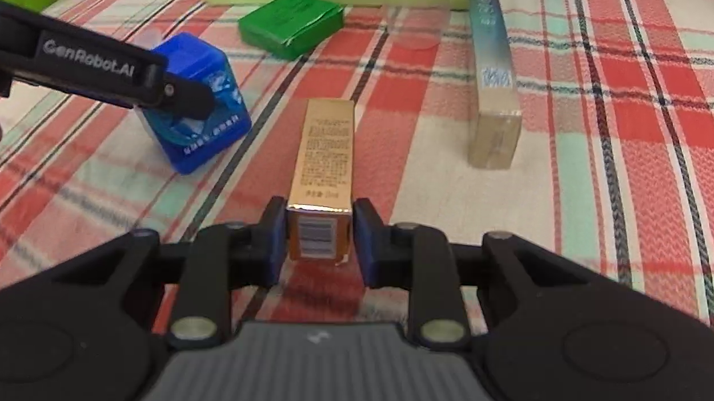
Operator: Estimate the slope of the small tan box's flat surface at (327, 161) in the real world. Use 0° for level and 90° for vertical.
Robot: 9°.
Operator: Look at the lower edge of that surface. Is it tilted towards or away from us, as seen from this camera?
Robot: Towards.
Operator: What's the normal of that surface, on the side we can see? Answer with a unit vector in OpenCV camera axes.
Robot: [0.01, -0.68, -0.73]
